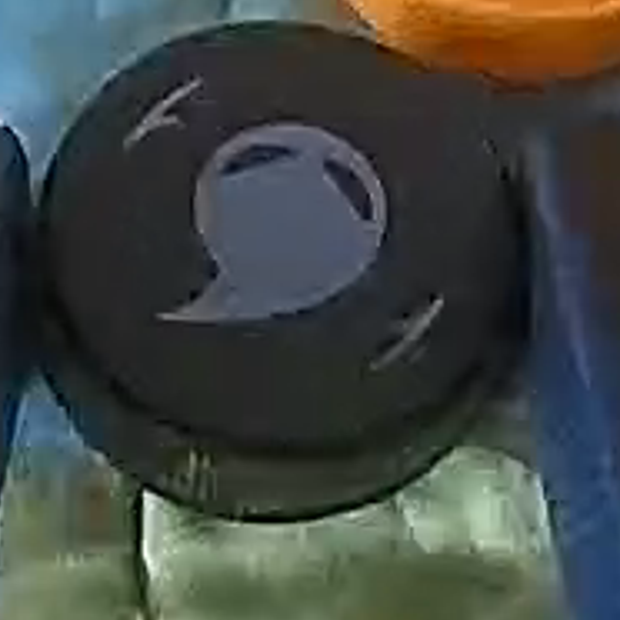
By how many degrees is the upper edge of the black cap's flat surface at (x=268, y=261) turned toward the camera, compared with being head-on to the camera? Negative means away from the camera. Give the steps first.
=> Normal (right, down, forward): [0.03, -0.36, -0.93]
Result: -22
